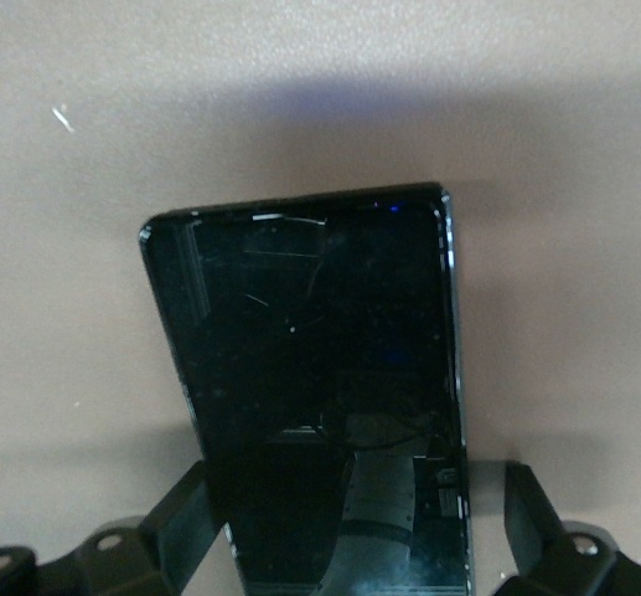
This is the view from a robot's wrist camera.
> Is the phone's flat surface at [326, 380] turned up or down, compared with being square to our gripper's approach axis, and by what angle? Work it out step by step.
Normal (right, down, forward): x=-0.18, y=0.35, z=-0.92
Fingers: x=0.15, y=-0.11, z=0.98
Result: down by 14 deg
